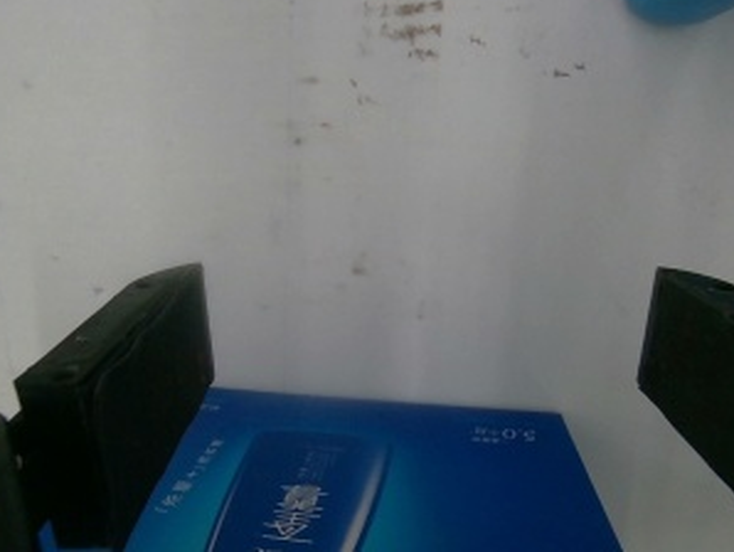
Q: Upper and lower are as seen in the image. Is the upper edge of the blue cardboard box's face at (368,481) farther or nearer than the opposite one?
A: Farther
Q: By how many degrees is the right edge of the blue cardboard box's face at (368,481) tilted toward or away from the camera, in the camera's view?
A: Away from the camera by 3°
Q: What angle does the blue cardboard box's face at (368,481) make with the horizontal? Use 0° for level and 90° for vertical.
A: 90°
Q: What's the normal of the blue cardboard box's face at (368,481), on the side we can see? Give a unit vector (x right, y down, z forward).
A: (0.03, -0.97, -0.24)
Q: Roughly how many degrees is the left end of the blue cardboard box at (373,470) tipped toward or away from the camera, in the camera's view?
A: Toward the camera by 4°
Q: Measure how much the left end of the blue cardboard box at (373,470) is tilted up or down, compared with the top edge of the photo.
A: Up by 1°
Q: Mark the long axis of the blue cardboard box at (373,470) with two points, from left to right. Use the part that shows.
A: (140,467) and (608,472)
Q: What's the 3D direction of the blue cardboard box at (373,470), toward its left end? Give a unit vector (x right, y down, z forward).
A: (-1.00, -0.03, -0.04)
